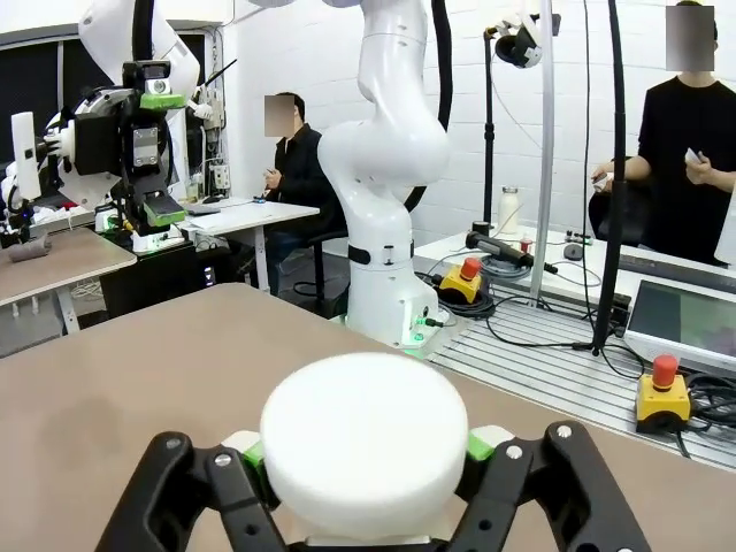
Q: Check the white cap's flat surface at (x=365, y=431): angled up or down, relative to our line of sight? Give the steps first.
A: Normal (right, down, forward): [-0.08, -0.90, -0.44]
Result: up
